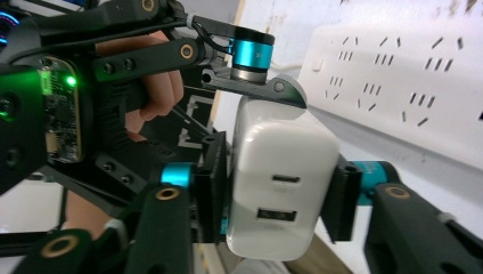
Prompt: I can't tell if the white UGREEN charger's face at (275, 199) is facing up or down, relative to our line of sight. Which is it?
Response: Down.

